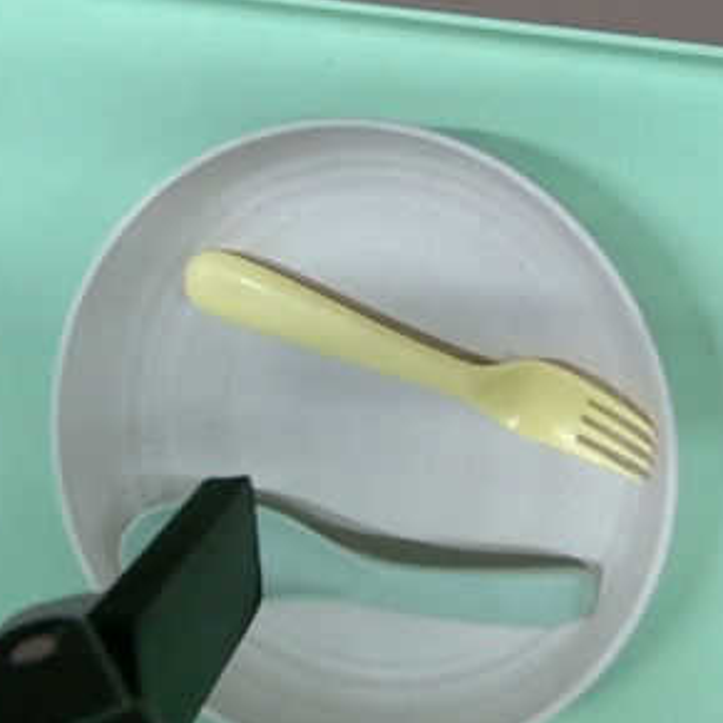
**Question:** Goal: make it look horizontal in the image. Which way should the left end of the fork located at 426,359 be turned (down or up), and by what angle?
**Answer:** turn it down by 20°

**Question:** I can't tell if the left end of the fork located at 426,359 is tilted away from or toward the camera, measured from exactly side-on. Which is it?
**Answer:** away

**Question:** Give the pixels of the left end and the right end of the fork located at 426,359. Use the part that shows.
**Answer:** 185,269 and 658,444

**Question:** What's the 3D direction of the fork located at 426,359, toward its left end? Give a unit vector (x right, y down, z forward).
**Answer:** x=-0.90, y=-0.36, z=0.26

